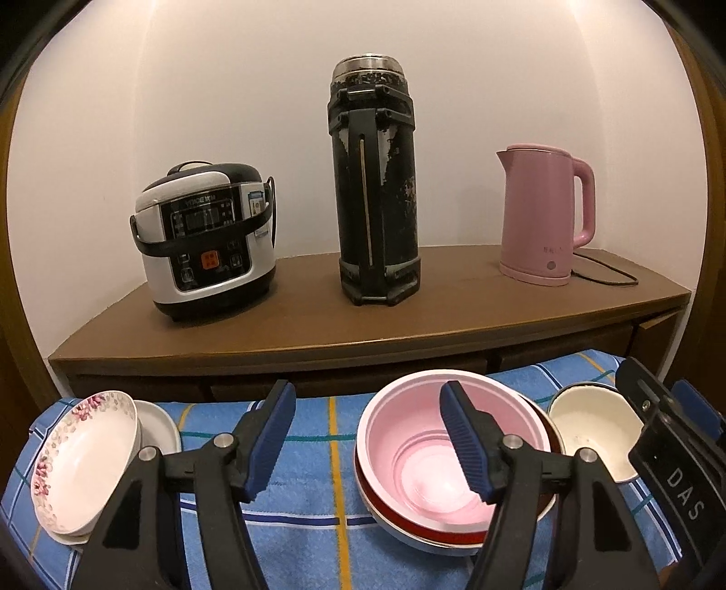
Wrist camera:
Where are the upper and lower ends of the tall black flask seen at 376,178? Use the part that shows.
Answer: 367,54 and 382,305
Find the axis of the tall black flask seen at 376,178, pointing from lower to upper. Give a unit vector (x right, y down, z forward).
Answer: (-0.06, -0.93, -0.35)
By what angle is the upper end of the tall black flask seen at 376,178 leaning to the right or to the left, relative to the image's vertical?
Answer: 3° to the left
